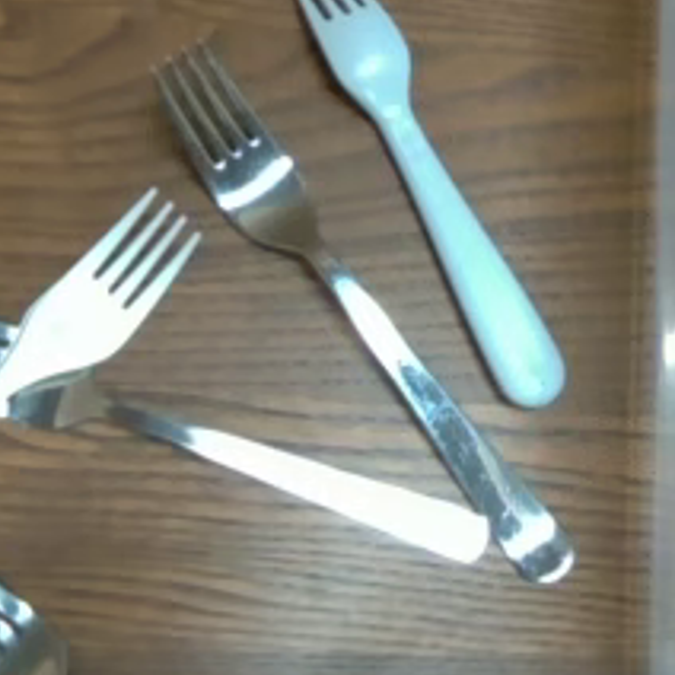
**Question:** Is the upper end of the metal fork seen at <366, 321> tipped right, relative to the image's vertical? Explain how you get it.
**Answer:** Ends: upper <163, 64>; lower <566, 574>
Result: No.

